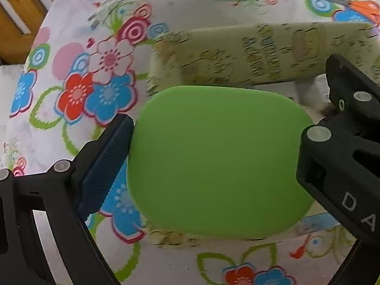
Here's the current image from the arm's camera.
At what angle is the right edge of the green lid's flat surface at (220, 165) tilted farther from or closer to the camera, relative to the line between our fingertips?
0°
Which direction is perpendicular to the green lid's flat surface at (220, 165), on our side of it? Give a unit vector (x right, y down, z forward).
(-0.12, -0.08, -0.99)
